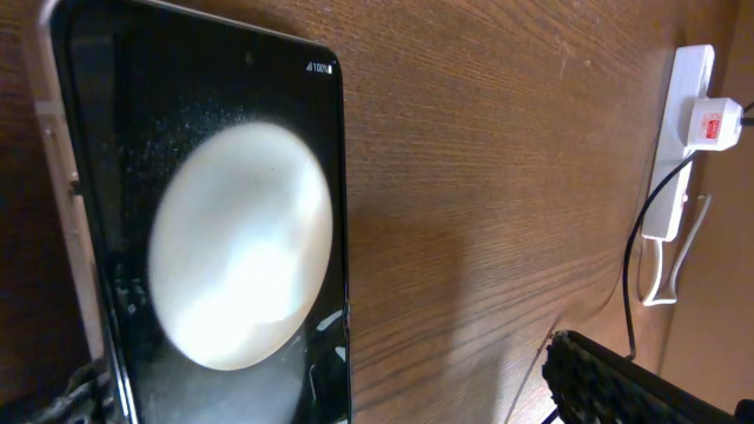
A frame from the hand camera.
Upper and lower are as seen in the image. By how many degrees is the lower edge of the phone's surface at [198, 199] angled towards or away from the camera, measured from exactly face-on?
Away from the camera by 6°.
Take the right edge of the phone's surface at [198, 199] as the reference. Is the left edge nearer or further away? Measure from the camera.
Nearer.
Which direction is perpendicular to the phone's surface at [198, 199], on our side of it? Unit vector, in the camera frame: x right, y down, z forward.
[0.71, 0.12, -0.70]
